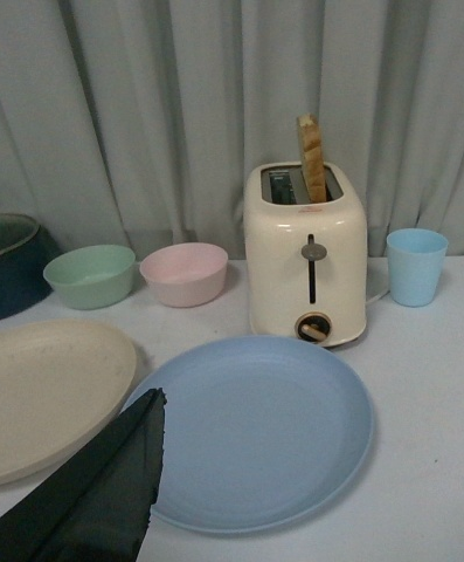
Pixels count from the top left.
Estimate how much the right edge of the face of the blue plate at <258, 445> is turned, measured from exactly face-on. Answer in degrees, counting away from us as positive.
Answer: -6
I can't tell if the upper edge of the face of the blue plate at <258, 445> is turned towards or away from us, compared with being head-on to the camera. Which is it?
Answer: away
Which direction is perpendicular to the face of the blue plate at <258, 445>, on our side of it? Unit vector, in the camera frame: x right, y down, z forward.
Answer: [-0.10, -0.87, -0.48]
